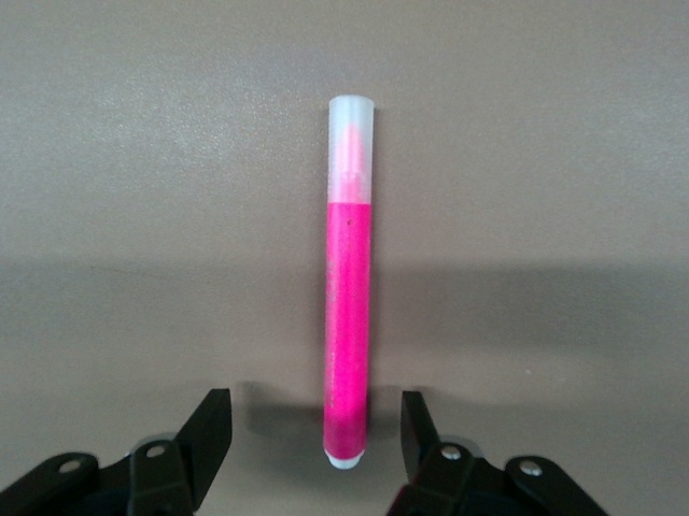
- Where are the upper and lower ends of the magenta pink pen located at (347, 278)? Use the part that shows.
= (349, 96) and (345, 468)
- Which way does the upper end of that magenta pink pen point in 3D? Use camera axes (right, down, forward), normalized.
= (0.01, -1.00, -0.08)
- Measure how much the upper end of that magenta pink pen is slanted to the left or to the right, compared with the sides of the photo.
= 1° right.
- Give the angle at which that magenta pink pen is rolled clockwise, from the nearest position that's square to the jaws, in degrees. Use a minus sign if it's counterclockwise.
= 1
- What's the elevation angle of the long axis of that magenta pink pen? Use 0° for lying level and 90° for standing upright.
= 1°.
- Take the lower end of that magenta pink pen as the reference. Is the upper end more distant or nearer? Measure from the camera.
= Nearer.
